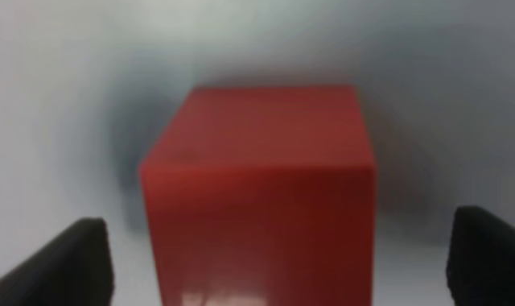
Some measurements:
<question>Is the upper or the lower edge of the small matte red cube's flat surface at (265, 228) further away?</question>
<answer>Lower</answer>
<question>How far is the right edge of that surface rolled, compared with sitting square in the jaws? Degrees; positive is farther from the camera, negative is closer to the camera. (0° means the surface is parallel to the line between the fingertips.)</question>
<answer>-5</answer>
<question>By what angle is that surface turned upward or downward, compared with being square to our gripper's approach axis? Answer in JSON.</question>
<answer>{"direction": "none", "degrees": 0}</answer>
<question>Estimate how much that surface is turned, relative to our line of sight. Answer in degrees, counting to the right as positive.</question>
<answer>-3</answer>
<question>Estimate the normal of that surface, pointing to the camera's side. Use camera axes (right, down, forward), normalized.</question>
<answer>(-0.06, 0.46, -0.89)</answer>
